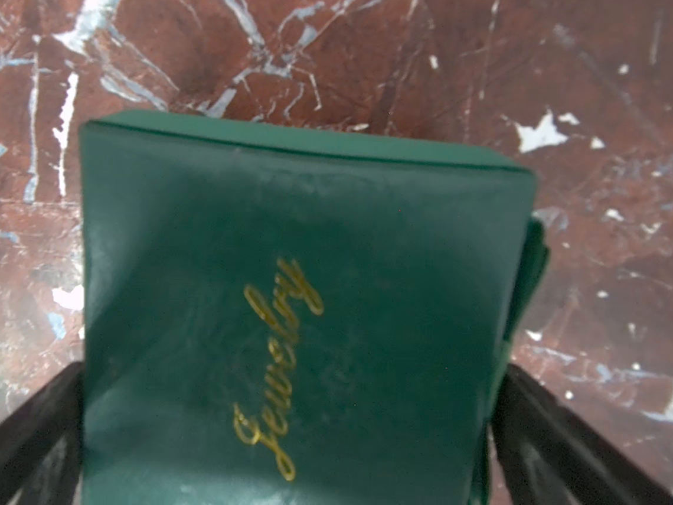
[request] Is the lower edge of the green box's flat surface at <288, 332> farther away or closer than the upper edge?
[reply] farther away
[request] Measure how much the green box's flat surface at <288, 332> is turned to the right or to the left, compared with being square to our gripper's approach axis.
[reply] left by 3°
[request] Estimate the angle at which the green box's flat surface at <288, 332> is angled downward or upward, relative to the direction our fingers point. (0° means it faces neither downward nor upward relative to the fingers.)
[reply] up by 18°
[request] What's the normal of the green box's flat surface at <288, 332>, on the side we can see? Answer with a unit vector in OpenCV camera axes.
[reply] (0.06, 0.36, -0.93)
